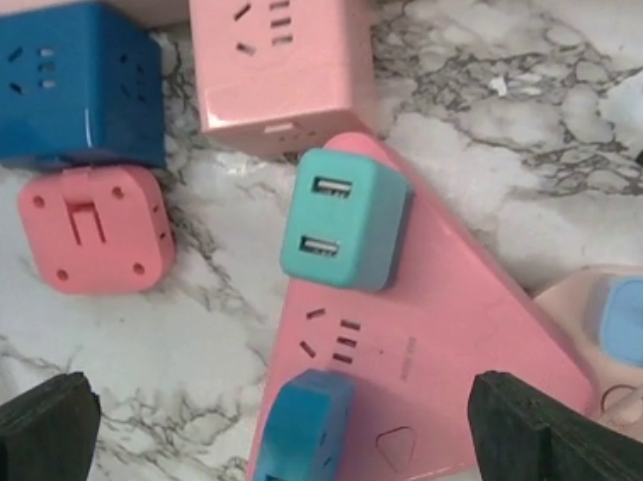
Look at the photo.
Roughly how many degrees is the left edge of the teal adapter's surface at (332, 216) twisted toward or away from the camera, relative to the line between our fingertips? away by 23°
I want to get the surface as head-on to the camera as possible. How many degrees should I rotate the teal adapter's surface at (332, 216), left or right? turn it right by 21°
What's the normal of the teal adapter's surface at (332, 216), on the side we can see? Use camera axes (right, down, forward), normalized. x=-0.37, y=-0.07, z=-0.93
